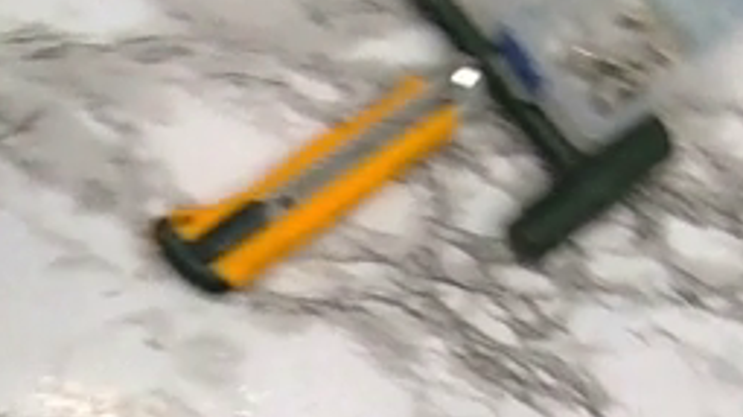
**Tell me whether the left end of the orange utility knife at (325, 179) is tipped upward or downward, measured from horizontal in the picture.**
Downward

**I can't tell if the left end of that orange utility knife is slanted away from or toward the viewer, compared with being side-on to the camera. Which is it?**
Toward the viewer

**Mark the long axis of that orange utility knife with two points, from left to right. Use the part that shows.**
(179, 279) and (481, 74)

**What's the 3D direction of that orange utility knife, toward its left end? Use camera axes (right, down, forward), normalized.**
x=-0.81, y=0.53, z=-0.27

